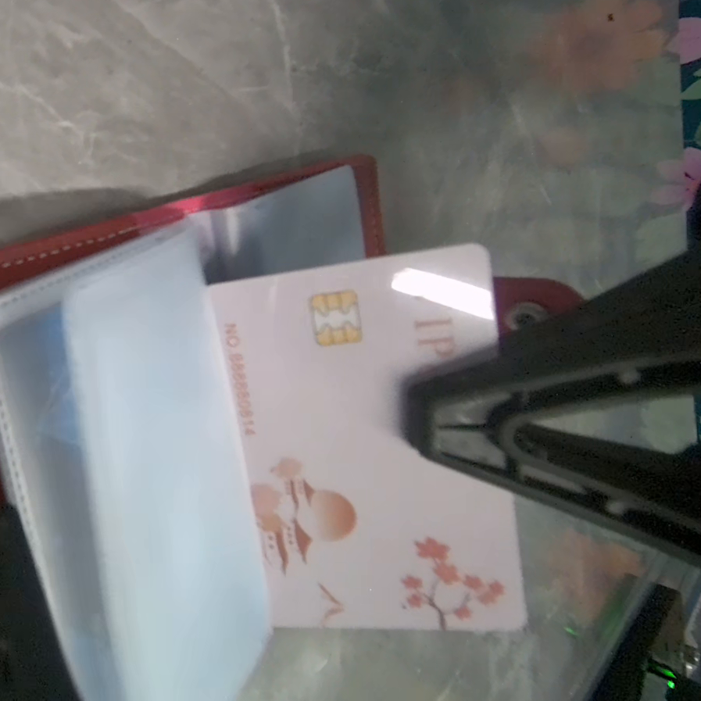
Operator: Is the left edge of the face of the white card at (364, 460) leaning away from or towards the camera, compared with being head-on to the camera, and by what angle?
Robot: Towards by 16 deg
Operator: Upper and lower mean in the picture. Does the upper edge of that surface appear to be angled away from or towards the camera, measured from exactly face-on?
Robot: Towards
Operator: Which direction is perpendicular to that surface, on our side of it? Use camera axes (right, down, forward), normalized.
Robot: [0.25, 0.34, -0.91]
